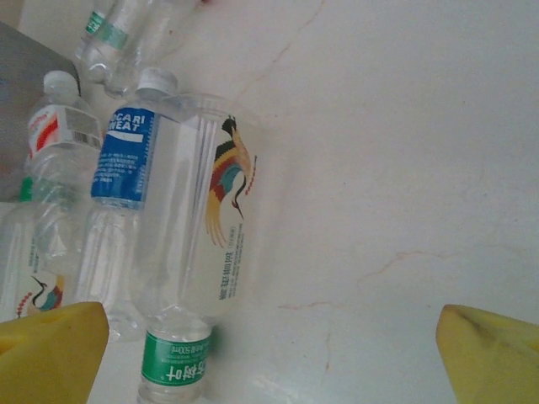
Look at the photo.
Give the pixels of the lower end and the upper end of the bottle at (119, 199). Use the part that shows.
(91, 340) and (147, 65)

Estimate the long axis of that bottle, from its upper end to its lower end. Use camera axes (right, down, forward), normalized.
x=-0.13, y=0.98, z=-0.15

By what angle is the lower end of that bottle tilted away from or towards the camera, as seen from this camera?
towards the camera by 6°

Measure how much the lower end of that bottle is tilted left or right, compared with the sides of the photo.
left by 11°

